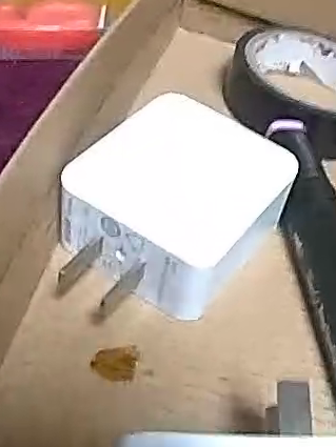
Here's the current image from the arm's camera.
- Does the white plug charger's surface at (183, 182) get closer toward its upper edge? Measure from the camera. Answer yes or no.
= no
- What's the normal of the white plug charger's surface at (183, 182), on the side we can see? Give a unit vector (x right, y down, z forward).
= (0.18, -0.63, -0.75)
